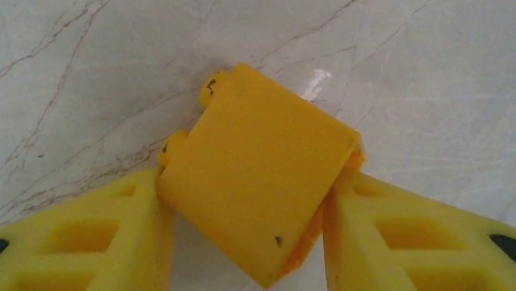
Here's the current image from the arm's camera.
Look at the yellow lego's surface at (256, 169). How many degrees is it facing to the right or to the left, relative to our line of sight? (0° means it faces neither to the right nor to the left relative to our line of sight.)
Left by 4°
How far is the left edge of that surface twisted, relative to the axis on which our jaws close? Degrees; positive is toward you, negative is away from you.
-6
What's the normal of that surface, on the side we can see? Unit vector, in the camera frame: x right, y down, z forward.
(-0.07, -0.11, -0.99)
